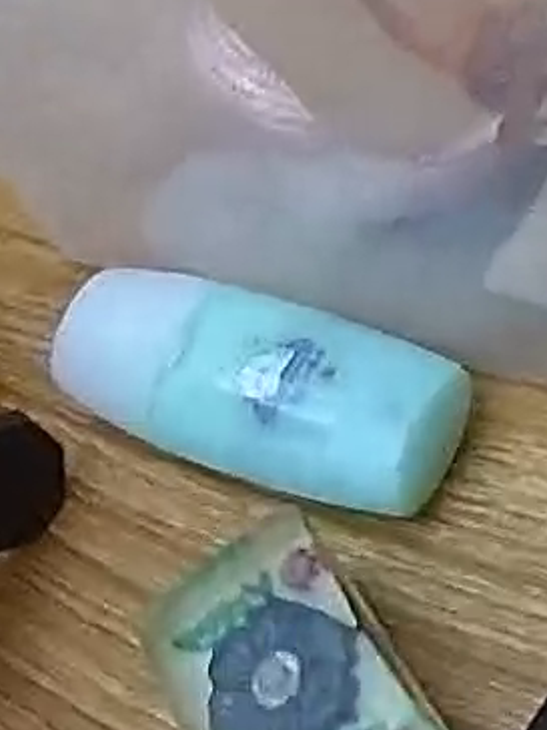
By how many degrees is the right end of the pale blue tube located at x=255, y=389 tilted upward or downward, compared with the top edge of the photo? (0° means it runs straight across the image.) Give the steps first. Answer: Ends: right x=458, y=450; left x=57, y=324
Result: down by 17°
